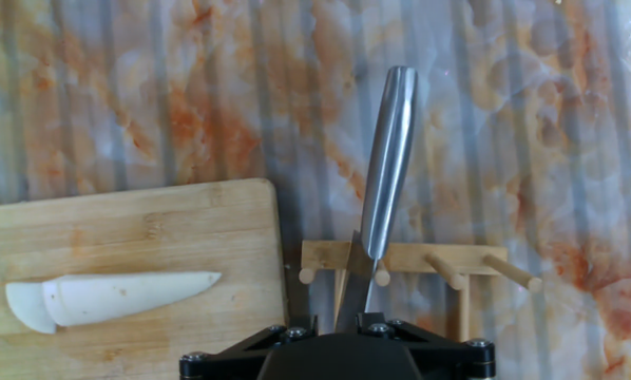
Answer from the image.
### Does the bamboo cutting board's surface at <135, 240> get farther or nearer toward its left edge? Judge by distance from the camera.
Farther

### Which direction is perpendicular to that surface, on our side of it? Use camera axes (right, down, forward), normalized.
(-0.07, -0.03, -1.00)

